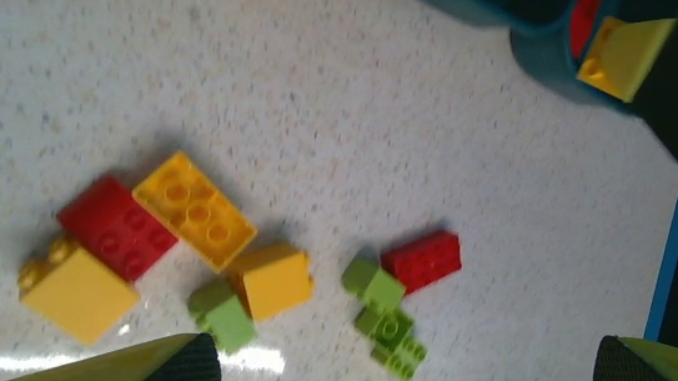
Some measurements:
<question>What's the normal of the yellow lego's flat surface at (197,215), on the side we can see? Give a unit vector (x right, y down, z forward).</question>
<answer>x=0.48, y=0.14, z=-0.86</answer>
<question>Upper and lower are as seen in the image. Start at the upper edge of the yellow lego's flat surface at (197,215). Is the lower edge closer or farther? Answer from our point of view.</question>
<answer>Farther.</answer>
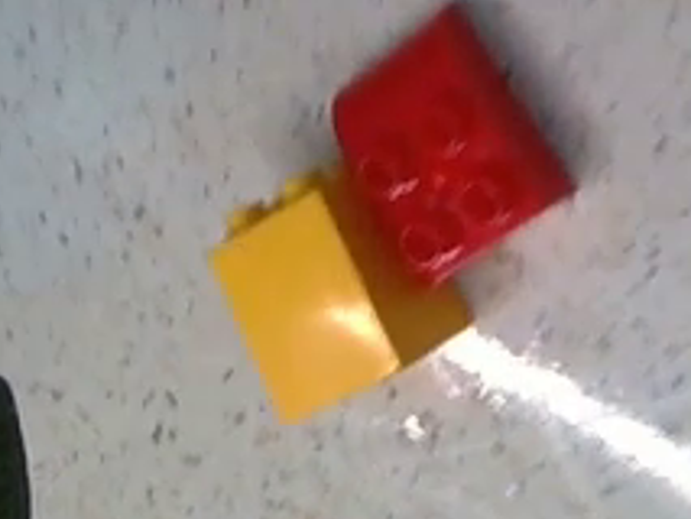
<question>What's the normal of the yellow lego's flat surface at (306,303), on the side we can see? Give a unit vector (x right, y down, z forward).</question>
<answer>x=-0.51, y=0.22, z=-0.83</answer>
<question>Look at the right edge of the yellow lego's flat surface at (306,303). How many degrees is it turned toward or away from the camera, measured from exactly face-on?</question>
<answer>33 deg toward.</answer>
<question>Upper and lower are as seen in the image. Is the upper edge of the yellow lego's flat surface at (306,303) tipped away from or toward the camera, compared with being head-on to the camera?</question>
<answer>Toward.</answer>
